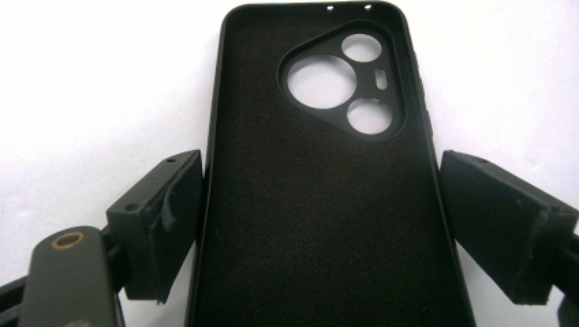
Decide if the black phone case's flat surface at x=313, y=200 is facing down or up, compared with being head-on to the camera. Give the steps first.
Normal (right, down, forward): (-0.01, -0.43, -0.90)
Result: Up
